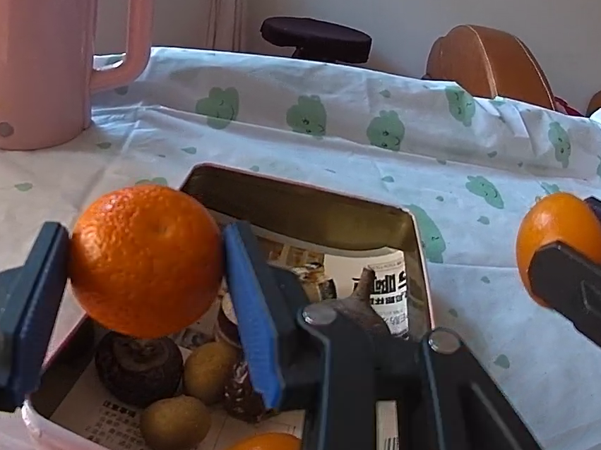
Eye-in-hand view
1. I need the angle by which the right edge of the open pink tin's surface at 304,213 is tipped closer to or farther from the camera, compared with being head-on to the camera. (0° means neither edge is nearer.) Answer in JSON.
{"direction": "closer", "degrees": 8}
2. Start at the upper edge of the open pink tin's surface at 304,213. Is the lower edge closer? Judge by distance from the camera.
Nope.
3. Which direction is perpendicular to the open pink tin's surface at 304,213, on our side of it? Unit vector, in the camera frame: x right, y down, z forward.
(-0.12, 0.59, -0.80)
